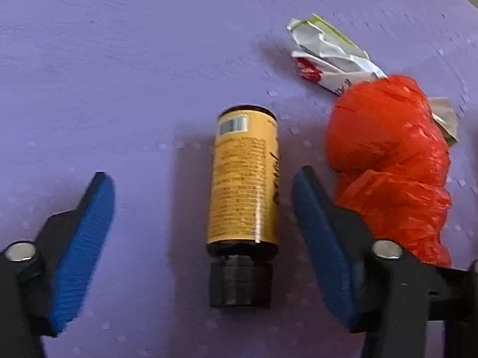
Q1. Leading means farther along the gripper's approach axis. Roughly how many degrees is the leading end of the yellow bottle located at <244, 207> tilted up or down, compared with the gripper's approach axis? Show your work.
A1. Ends: upper <247, 105>; lower <239, 309>
Axis, lower to upper (right, down, forward): x=0.03, y=-0.92, z=0.39
Fingers: x=-0.10, y=-0.49, z=0.86
Result: 38 degrees up

